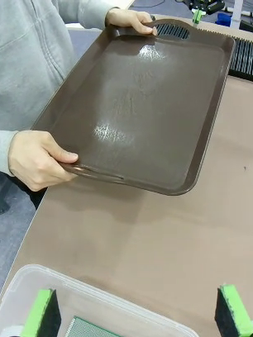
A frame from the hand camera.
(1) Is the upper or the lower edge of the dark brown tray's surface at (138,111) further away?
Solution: The upper edge.
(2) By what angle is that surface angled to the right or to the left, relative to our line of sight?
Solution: 13 deg to the left.
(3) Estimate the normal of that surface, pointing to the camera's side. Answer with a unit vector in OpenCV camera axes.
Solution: (-0.20, -0.51, -0.84)
